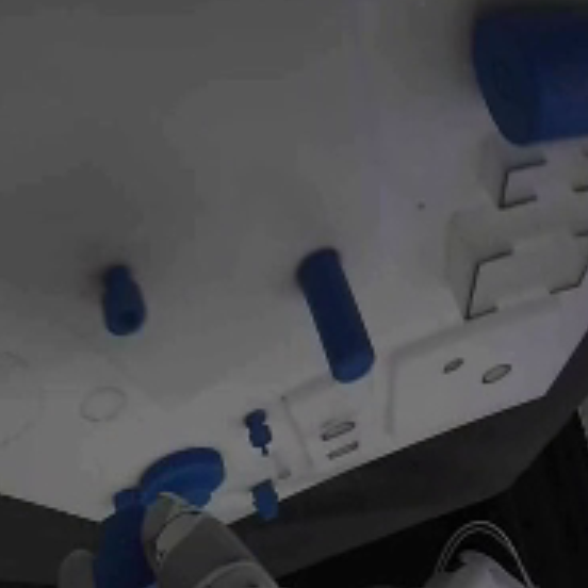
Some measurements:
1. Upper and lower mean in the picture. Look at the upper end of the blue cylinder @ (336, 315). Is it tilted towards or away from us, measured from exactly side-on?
away from us
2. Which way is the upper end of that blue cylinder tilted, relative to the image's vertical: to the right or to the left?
to the left
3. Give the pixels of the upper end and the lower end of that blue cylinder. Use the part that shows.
(311, 254) and (358, 378)
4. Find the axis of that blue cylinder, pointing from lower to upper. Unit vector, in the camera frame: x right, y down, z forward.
x=-0.34, y=-0.78, z=0.53
